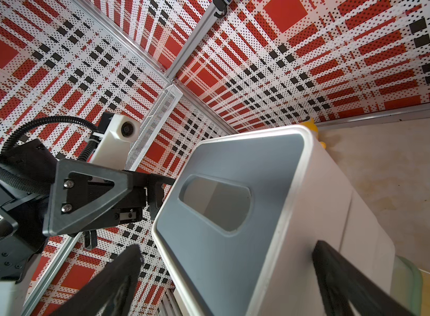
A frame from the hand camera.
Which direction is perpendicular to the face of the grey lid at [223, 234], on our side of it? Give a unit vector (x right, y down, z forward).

(-0.73, -0.53, -0.43)

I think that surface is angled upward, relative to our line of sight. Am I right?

yes

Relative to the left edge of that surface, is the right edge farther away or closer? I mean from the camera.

closer

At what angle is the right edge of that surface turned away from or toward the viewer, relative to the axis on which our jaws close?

toward by 45°

